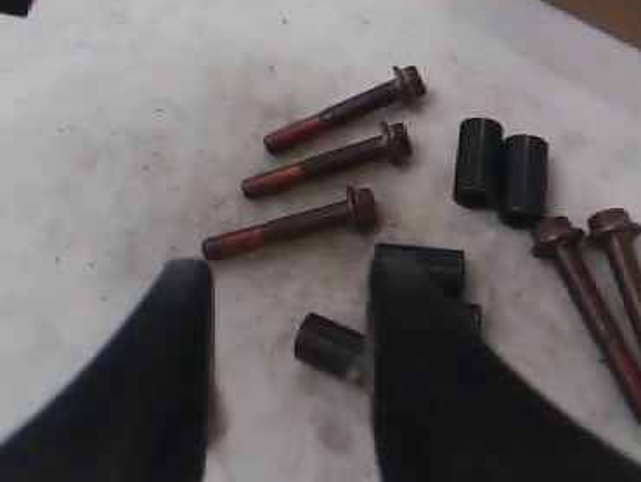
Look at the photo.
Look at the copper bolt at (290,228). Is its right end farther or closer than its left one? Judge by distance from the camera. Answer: closer
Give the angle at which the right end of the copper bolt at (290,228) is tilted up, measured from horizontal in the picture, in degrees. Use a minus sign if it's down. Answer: 15
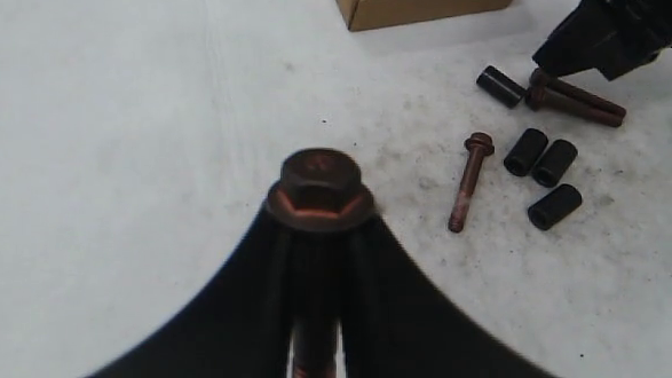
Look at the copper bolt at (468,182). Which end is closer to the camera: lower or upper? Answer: lower
